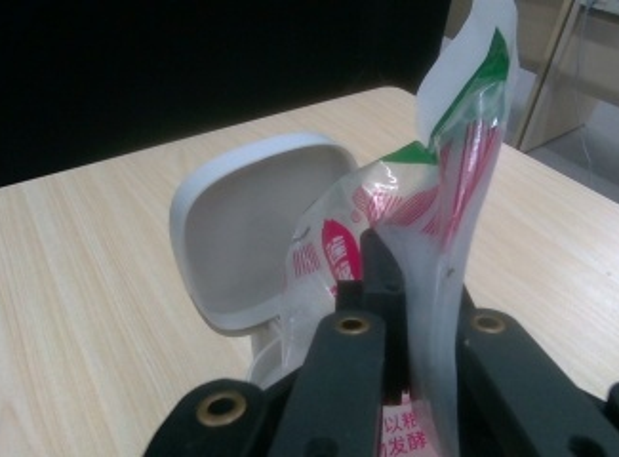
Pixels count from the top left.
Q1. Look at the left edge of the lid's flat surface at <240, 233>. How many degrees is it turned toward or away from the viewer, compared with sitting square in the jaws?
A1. 42° toward

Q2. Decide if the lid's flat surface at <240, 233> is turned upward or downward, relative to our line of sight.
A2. down

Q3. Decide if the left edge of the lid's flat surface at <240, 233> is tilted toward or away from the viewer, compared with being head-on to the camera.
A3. toward

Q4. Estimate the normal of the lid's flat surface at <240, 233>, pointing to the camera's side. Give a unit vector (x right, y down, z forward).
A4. x=0.60, y=0.49, z=-0.63

